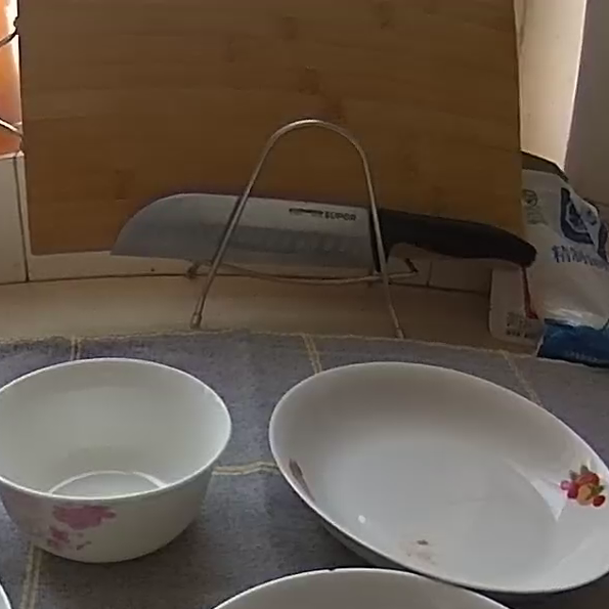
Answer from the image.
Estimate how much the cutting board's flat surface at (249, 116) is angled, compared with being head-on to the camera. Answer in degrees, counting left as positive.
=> -12
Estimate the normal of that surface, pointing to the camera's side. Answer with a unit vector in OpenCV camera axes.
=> x=0.27, y=0.09, z=-0.96
